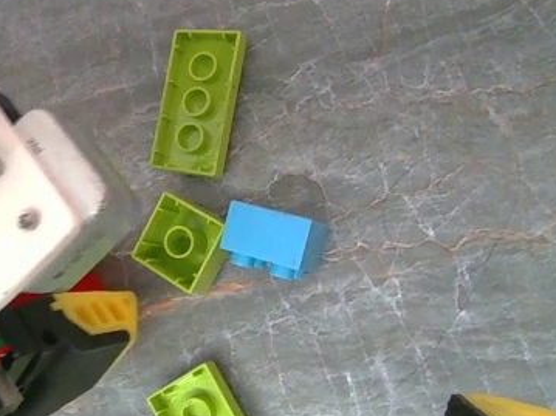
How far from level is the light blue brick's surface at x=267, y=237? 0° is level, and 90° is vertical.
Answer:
1 degree
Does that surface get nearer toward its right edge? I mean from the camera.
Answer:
yep
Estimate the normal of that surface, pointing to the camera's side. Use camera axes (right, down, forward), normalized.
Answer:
[-0.26, -0.12, -0.96]
